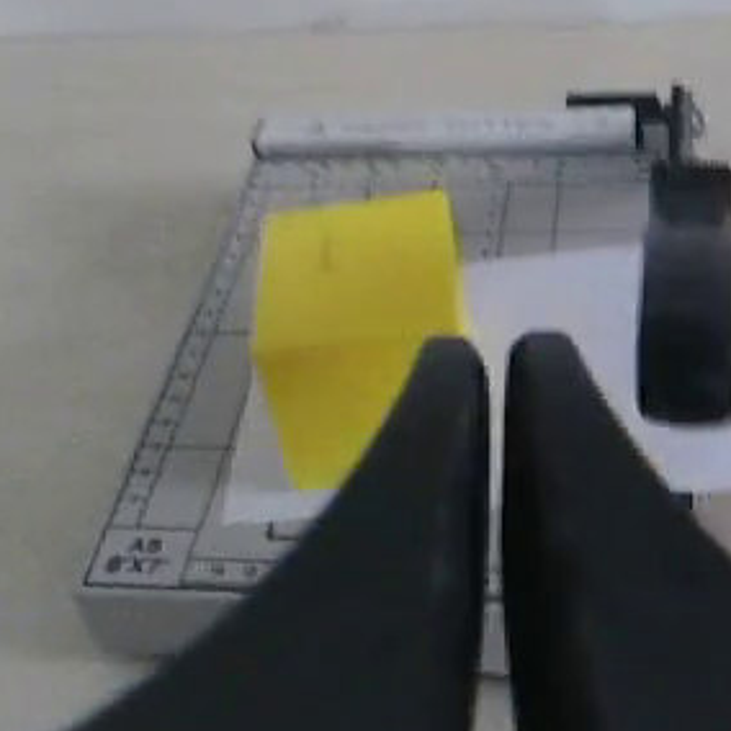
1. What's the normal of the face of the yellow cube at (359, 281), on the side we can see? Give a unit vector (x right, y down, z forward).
(-0.18, -0.68, -0.71)
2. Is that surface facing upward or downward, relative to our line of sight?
Up
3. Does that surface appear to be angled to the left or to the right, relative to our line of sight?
Left
